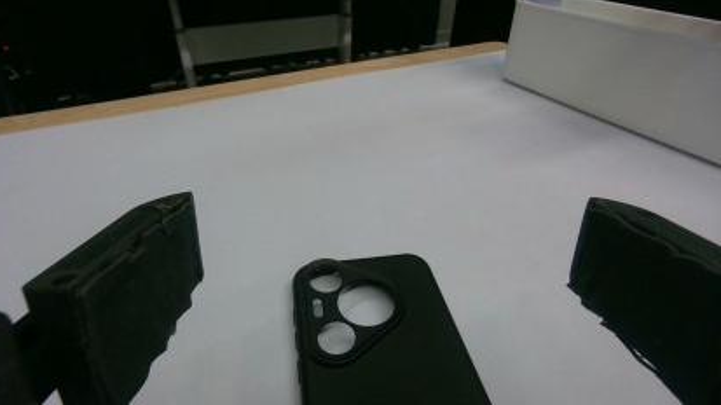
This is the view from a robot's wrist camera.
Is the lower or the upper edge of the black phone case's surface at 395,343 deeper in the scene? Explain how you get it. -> Normal (right, down, forward): x=0.04, y=-0.79, z=-0.61
Result: Upper
